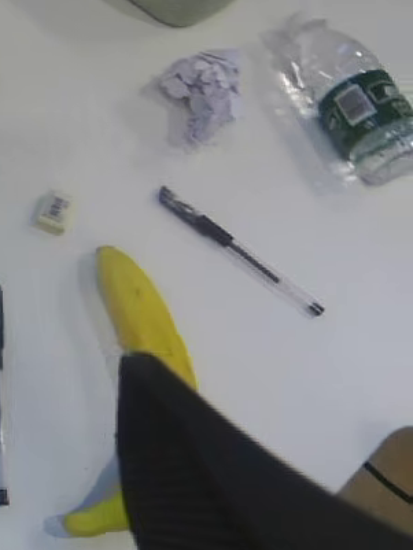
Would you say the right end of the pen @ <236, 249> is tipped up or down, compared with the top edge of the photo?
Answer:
Down
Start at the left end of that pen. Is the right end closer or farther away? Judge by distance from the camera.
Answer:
Farther away
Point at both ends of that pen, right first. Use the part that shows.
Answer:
<321, 314> and <159, 190>
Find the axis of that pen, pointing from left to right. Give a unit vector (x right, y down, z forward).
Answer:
x=0.77, y=0.63, z=0.14
